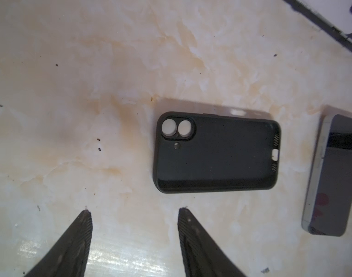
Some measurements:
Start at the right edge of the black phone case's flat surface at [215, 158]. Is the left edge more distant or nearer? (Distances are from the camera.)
nearer
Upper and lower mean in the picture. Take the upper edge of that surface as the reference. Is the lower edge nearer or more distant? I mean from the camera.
more distant
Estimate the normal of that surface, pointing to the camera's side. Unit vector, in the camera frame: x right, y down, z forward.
(0.46, 0.09, -0.88)
